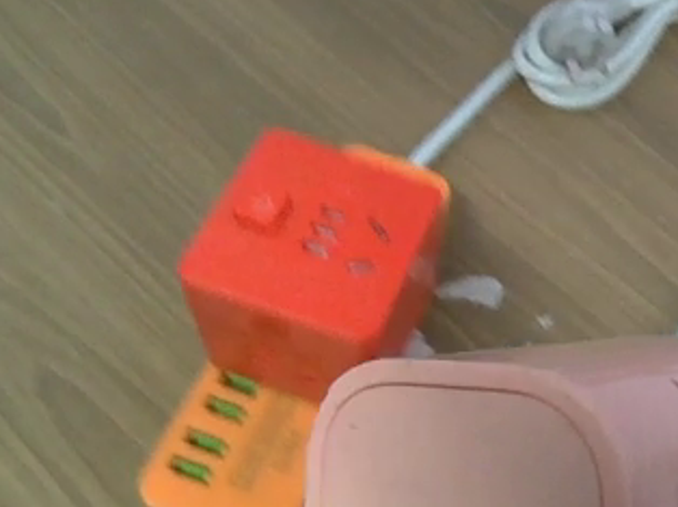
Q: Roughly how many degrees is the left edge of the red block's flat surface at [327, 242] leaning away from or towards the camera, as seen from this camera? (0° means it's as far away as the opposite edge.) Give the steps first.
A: Normal (right, down, forward): [-0.04, -0.53, -0.85]
Result: 3° away
